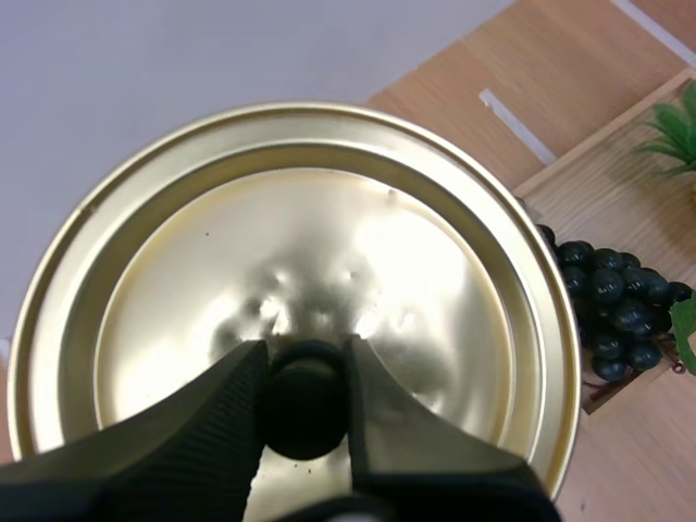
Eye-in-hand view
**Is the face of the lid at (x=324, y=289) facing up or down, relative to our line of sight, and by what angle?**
1 degree up

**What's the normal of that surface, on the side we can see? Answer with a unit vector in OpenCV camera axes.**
(0.04, -0.09, -0.99)

